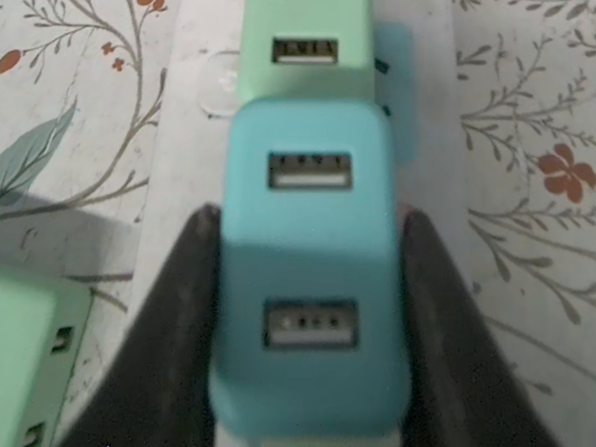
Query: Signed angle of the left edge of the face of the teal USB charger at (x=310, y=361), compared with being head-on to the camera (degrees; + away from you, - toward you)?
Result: 2
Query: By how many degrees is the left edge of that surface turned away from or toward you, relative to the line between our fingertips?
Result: away by 2°
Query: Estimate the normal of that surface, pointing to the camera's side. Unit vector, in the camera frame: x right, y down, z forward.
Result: [-0.05, 0.03, -1.00]
